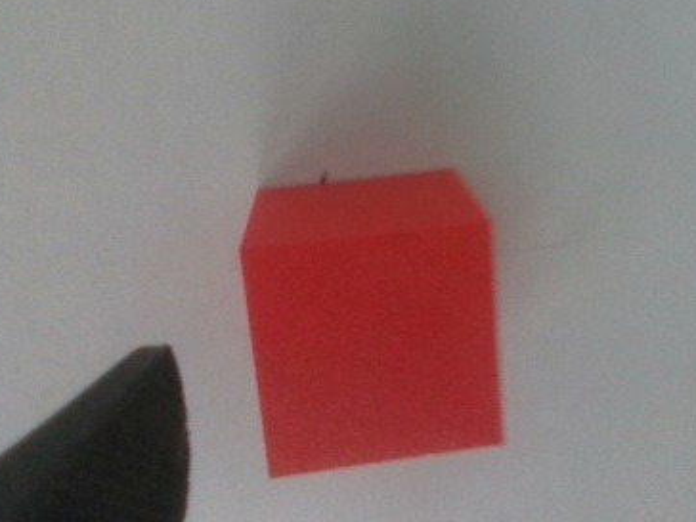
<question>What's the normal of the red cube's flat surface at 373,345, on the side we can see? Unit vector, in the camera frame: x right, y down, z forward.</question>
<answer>x=0.10, y=0.20, z=-0.97</answer>
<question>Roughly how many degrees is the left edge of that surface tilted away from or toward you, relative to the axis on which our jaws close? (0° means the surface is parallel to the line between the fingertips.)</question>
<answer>toward me by 11°</answer>
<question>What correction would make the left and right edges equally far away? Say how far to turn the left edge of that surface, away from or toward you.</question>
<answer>turn it away from me by 8°</answer>
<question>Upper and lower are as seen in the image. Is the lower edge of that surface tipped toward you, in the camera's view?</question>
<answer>no</answer>
